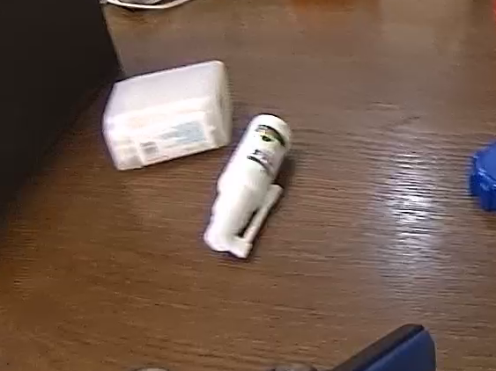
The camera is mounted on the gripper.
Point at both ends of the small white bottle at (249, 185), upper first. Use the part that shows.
(275, 115) and (225, 255)
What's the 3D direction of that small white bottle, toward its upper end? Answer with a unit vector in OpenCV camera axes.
x=0.30, y=-0.78, z=0.55
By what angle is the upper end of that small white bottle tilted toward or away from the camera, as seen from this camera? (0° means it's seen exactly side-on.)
Away from the camera by 34°.
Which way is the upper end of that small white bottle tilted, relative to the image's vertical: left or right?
Right.
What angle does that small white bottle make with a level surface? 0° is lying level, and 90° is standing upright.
11°.
